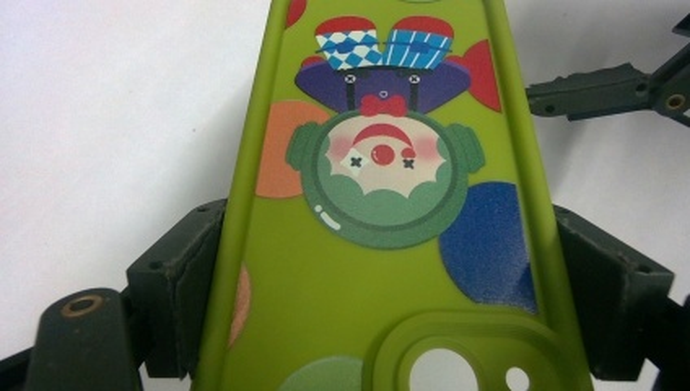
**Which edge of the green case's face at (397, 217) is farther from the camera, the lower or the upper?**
the upper edge

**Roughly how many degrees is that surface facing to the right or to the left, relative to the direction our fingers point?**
4° to the left

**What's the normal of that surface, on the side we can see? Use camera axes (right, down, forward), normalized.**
[-0.05, -0.45, -0.89]

